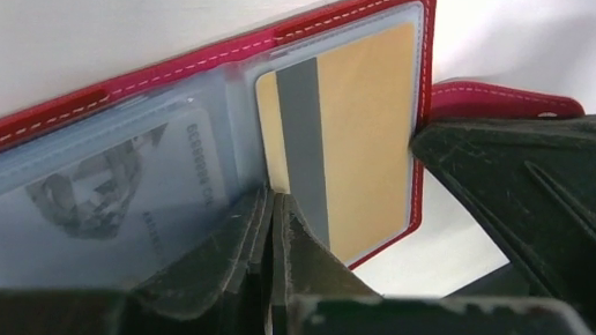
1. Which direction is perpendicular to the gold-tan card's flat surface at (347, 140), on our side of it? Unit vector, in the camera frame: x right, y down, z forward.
[0.56, 0.46, -0.69]
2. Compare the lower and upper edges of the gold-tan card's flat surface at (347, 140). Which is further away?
Lower
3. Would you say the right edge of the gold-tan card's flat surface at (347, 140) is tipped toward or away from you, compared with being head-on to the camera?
Away
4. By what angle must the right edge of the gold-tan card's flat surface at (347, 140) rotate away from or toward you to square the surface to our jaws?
Turn it toward me by 34 degrees
